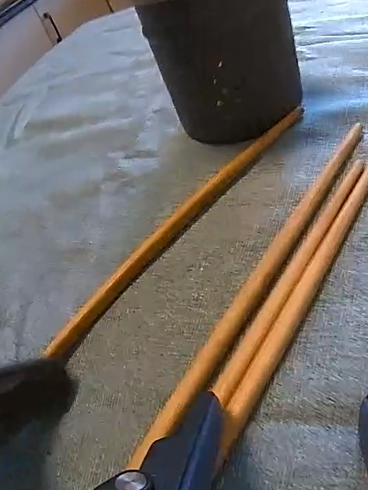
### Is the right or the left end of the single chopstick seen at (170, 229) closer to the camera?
Left

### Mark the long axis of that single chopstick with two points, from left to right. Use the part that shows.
(48, 360) and (304, 110)

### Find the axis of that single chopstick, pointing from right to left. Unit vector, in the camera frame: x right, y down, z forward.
x=-0.68, y=0.68, z=-0.26

